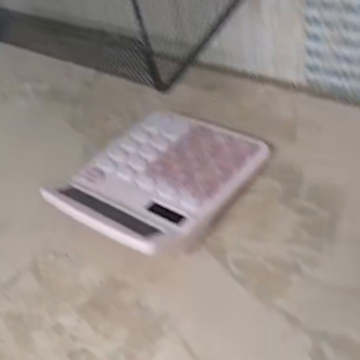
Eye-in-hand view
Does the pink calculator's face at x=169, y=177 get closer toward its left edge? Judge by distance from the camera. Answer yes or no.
No.
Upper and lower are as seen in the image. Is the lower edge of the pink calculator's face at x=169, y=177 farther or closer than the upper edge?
Closer.
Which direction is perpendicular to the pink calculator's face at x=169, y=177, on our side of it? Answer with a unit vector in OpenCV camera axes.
x=-0.12, y=-0.77, z=-0.62
